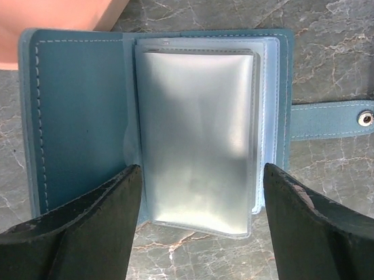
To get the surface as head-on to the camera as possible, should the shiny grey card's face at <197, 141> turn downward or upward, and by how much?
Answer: turn it 18° up
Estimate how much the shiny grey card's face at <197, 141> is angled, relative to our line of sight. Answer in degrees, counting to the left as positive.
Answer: 11
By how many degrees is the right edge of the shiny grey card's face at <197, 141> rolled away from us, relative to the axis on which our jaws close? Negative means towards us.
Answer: -10
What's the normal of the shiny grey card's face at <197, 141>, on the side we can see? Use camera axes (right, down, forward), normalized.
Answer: (-0.22, 0.30, -0.93)
